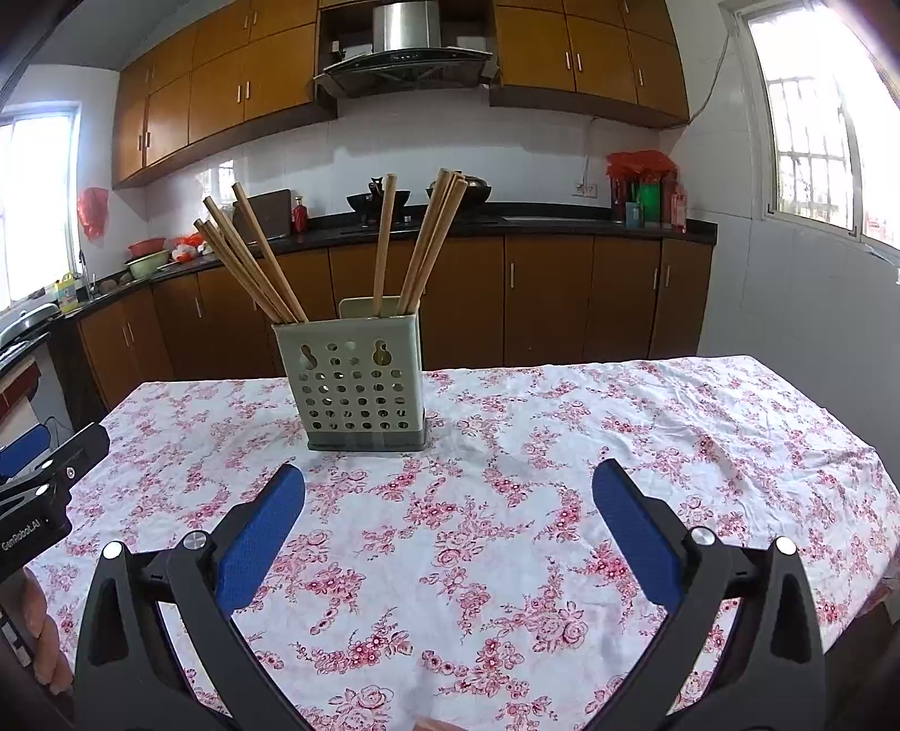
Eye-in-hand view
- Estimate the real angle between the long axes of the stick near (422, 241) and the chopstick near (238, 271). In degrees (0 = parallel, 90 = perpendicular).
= 40°
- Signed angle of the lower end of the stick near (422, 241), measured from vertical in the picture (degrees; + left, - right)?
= 18
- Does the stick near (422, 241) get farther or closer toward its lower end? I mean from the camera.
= farther
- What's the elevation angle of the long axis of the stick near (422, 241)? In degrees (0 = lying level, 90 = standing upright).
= 64°
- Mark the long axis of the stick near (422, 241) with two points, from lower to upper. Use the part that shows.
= (399, 314) and (447, 170)
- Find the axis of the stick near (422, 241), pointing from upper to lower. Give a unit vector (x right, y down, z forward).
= [-0.32, 0.69, 0.64]
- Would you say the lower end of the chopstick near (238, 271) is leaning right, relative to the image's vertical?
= yep
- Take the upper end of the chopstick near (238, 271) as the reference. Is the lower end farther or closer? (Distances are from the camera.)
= farther
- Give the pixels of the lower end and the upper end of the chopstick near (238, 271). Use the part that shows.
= (280, 324) and (199, 217)
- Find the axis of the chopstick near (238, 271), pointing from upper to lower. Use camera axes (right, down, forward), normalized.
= [0.36, 0.65, 0.67]
